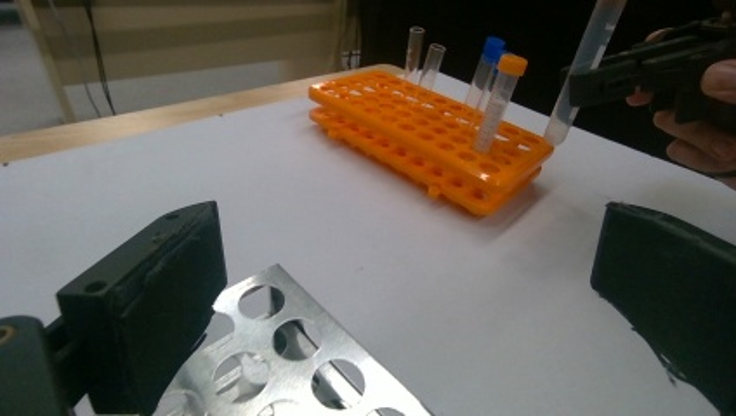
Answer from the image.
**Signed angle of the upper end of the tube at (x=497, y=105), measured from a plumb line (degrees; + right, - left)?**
2

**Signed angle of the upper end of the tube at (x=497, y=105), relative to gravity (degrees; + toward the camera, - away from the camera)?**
-2

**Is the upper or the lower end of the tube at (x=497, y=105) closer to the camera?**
upper

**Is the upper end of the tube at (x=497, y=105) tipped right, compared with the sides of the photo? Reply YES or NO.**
YES

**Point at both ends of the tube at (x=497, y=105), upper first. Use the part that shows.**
(x=515, y=55) and (x=480, y=152)

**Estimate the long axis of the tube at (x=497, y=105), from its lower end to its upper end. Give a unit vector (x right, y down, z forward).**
(0.14, -0.79, -0.59)

